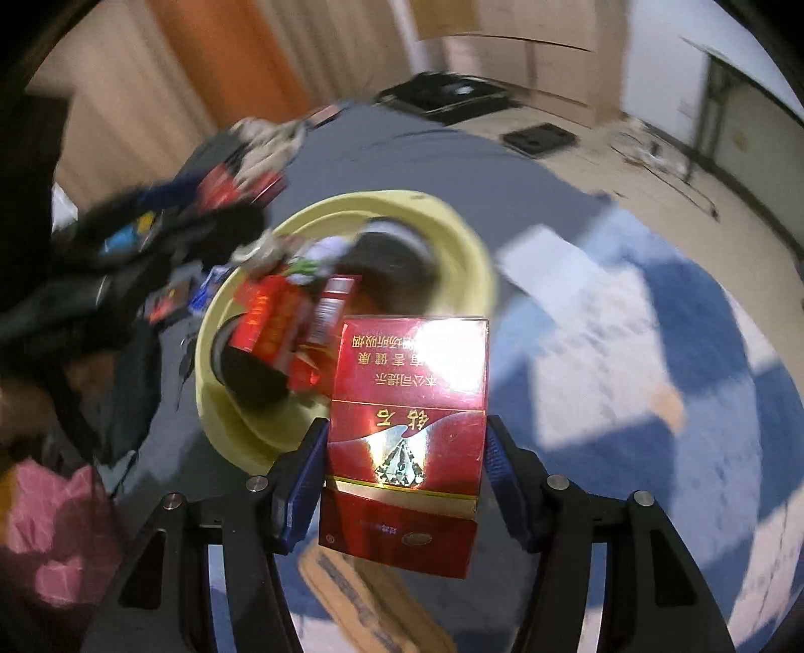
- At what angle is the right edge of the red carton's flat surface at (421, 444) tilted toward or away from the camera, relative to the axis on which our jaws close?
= Toward by 10°.
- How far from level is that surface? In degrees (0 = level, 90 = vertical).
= 13°.
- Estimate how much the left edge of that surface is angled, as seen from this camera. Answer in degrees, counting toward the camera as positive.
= -7
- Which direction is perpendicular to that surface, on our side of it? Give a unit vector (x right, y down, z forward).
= x=-0.18, y=-0.32, z=-0.93
